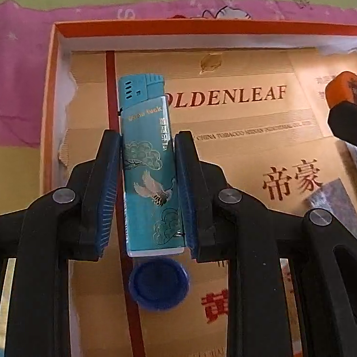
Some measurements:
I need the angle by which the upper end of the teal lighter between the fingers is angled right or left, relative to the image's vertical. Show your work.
Ends: upper [146, 73]; lower [152, 256]
Result: 2 degrees left

